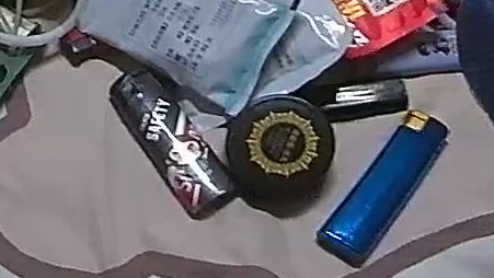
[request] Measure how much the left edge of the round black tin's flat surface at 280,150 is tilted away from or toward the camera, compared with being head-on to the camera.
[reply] 6 degrees toward the camera
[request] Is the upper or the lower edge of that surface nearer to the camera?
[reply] The lower edge
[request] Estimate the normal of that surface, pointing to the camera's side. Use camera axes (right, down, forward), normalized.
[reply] x=0.05, y=-0.29, z=-0.95
